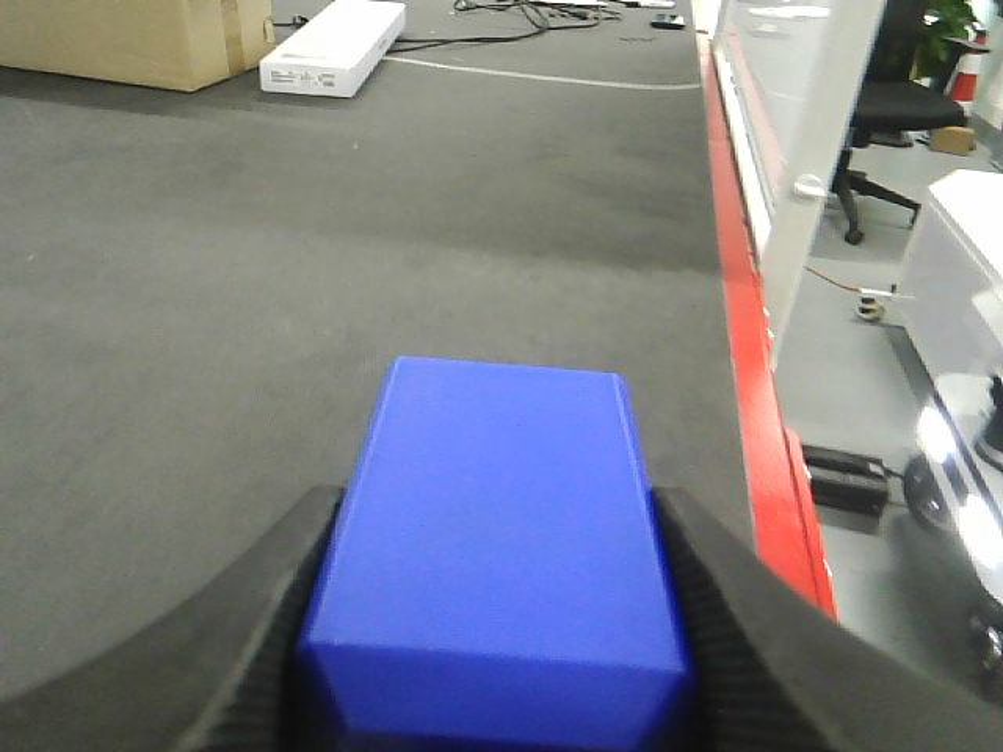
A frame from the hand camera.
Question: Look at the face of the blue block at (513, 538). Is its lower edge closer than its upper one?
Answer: yes

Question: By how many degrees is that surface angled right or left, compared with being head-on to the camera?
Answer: 9 degrees right

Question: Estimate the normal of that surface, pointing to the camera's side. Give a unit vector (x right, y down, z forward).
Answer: x=0.09, y=-0.89, z=-0.45

